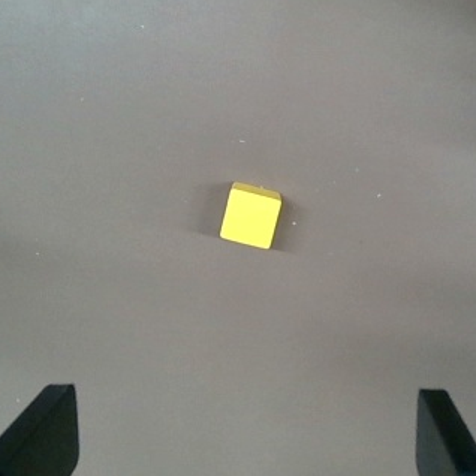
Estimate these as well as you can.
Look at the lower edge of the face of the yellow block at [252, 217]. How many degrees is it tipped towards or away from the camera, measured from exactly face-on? 7° away from the camera.
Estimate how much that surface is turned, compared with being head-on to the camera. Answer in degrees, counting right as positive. -5
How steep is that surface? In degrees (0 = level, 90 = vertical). 5°.
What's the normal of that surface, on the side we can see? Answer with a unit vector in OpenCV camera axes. (-0.11, 0.16, -0.98)
